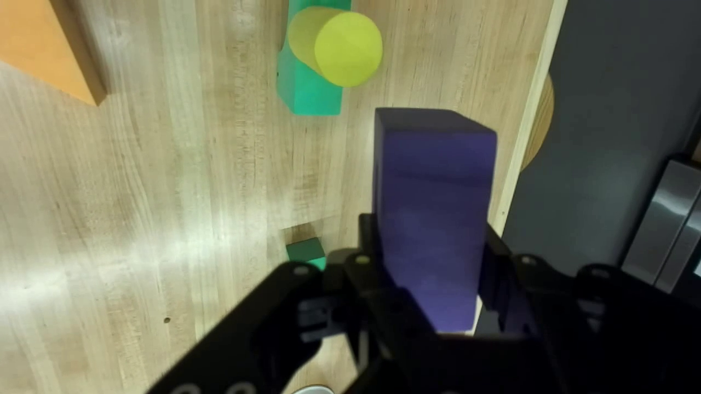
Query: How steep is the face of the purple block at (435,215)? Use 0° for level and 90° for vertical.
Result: 21 degrees.
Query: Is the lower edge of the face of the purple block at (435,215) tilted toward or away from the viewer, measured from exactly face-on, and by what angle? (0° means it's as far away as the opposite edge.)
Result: 18 degrees away from the viewer.
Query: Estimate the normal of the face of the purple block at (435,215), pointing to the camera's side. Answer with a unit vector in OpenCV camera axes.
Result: [0.04, 0.25, -0.97]
